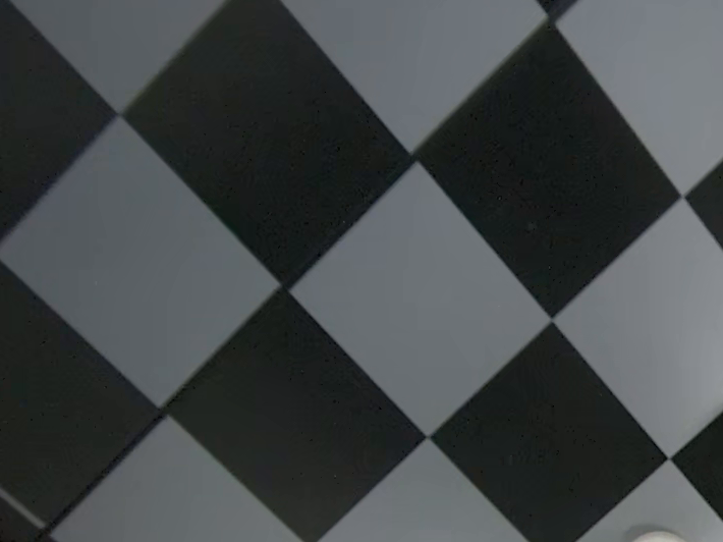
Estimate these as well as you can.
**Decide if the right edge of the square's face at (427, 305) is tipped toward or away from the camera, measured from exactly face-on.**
Toward the camera.

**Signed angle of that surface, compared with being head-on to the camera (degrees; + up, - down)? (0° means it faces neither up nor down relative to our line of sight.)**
-3

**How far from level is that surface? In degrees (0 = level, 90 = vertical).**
0 degrees.

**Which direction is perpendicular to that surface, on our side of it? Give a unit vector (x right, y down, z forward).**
[-0.44, 0.01, -0.90]

